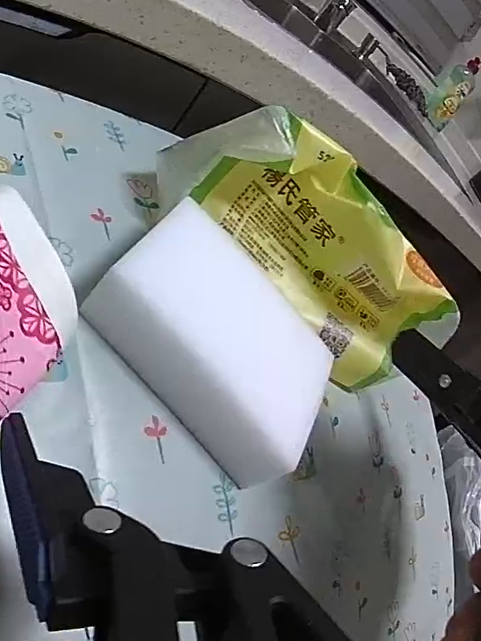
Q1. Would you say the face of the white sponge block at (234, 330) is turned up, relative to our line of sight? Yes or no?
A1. yes

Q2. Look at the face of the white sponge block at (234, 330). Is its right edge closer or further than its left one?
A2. further

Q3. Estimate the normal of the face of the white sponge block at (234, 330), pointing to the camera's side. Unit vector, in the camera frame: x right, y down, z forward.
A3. (0.66, -0.46, -0.60)

